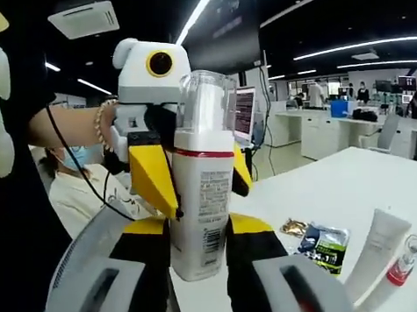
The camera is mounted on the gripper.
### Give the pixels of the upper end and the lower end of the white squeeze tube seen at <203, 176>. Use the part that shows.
<207, 70> and <197, 281>

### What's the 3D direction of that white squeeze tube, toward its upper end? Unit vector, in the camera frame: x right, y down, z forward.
(0.04, -1.00, -0.07)

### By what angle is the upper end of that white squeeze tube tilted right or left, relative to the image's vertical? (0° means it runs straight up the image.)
Right by 3°

